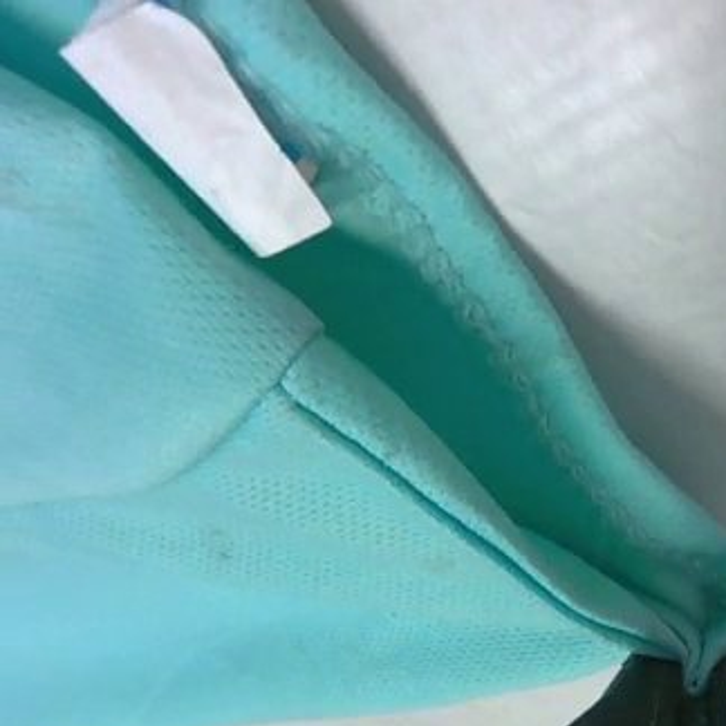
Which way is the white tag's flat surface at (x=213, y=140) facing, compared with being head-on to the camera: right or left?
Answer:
Left.
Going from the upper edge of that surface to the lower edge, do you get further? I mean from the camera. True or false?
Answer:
True.
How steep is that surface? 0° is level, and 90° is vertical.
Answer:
14°.
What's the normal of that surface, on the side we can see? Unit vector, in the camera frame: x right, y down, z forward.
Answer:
x=-0.29, y=0.54, z=-0.79
